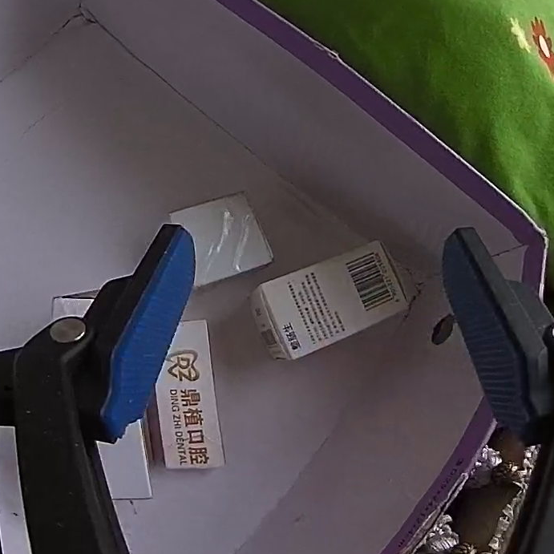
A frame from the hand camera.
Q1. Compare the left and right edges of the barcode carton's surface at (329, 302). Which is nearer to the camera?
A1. left

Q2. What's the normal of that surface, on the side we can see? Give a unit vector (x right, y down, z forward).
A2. (0.17, -0.14, -0.97)

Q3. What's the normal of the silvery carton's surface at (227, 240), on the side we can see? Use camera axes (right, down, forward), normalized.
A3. (0.17, -0.14, -0.98)

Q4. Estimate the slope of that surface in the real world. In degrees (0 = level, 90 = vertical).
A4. 1°

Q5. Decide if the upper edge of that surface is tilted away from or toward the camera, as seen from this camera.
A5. away

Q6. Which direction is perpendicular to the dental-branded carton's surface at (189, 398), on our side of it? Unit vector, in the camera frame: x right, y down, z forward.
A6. (0.19, -0.16, -0.97)

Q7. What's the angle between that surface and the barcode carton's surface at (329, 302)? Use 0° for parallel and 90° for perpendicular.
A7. 1°

